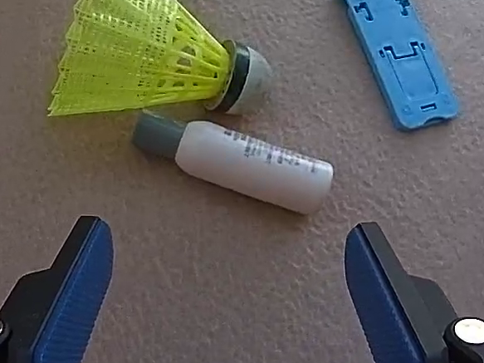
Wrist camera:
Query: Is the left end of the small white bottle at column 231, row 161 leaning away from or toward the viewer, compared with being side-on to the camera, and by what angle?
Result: Toward by 1 degree.
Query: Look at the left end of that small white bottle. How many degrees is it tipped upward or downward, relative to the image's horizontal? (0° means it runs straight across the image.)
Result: Up by 20 degrees.
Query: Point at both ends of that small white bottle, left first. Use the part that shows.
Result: column 135, row 124 and column 328, row 196
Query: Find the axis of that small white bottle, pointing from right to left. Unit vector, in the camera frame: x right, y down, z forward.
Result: [-0.94, -0.34, -0.05]
